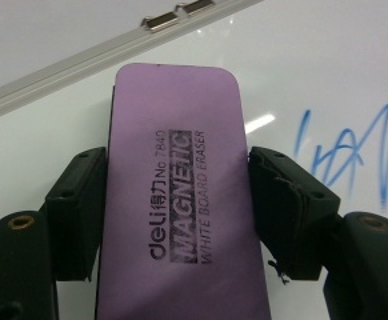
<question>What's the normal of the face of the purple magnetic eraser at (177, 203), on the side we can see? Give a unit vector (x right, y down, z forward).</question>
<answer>[0.17, -0.42, -0.89]</answer>
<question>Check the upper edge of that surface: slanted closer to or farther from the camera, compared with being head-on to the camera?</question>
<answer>Farther.</answer>
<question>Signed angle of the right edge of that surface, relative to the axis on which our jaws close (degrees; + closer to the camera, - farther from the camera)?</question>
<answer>-2</answer>
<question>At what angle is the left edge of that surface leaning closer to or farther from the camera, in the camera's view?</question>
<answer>8° closer.</answer>
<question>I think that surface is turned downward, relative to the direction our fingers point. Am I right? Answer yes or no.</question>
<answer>No.</answer>
